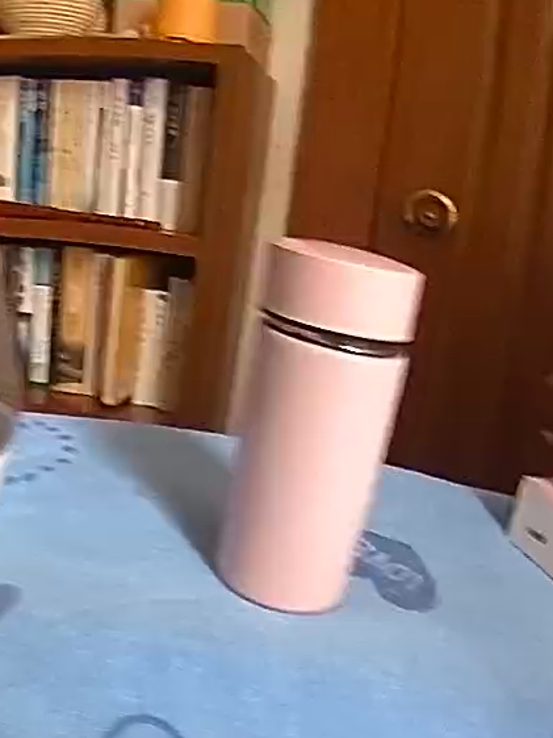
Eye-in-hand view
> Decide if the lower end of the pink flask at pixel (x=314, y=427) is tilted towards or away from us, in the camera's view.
away
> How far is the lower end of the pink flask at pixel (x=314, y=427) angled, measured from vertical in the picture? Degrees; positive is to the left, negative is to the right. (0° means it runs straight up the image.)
11
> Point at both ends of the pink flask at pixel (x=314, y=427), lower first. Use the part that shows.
(x=276, y=608) and (x=344, y=246)
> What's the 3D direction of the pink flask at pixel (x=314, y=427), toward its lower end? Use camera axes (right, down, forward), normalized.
(-0.17, 0.95, 0.25)
